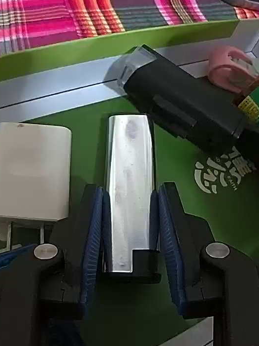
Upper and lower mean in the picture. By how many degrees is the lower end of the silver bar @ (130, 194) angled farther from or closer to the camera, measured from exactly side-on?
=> 24 degrees closer to the camera
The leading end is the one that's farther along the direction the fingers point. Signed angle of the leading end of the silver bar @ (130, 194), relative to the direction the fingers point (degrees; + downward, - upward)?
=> -38
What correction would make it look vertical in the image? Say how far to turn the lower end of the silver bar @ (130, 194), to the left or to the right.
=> 0 degrees
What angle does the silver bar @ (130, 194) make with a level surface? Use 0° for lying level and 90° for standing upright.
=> 2 degrees
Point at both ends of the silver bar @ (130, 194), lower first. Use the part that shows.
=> (130, 273) and (129, 114)
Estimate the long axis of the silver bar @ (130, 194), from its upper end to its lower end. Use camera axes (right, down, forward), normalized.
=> [0.00, 0.90, -0.44]
